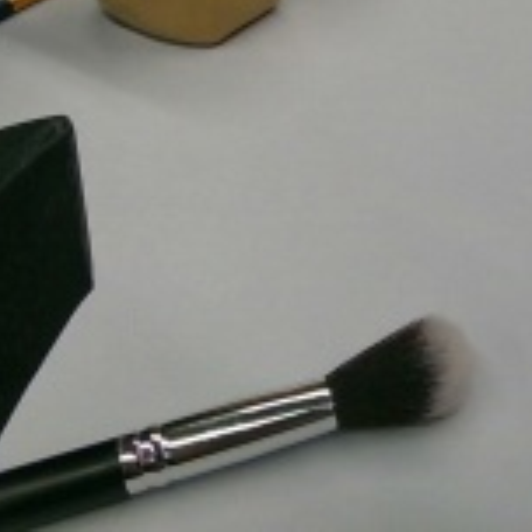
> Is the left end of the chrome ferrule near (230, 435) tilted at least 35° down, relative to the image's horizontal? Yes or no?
no
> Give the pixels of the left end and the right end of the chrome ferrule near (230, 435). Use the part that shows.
(120, 469) and (333, 404)
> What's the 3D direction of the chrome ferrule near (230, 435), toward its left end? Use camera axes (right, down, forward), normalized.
(-0.97, 0.24, -0.03)
